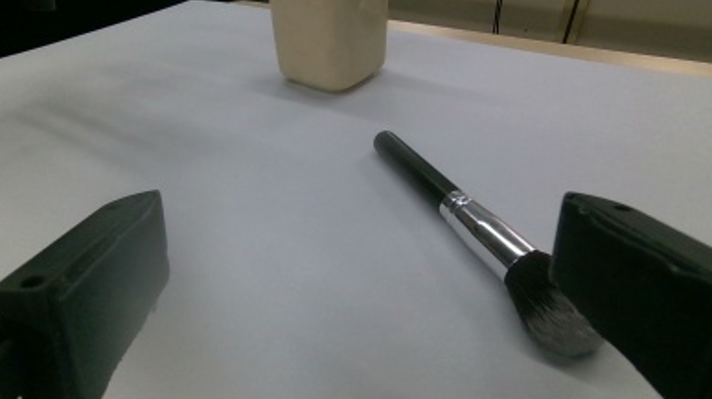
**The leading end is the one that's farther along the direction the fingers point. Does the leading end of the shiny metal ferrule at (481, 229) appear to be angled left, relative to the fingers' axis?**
Yes

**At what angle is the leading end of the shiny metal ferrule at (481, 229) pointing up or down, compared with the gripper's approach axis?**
Up by 15 degrees

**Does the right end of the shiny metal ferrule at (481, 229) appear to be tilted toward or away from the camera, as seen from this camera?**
Toward the camera

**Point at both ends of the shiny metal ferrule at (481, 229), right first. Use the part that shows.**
(518, 264) and (446, 197)

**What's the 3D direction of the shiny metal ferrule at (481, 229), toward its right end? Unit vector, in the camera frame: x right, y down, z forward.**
x=0.41, y=0.55, z=-0.73

